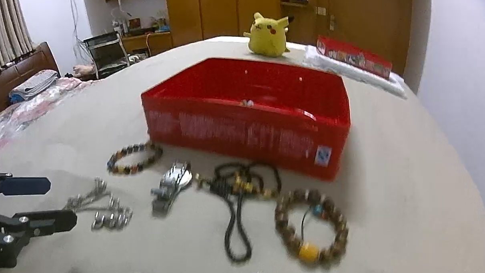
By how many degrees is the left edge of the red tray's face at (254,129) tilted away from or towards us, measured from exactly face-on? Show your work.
Normal (right, down, forward): (-0.31, 0.44, -0.84)
Result: Away from us by 17 degrees
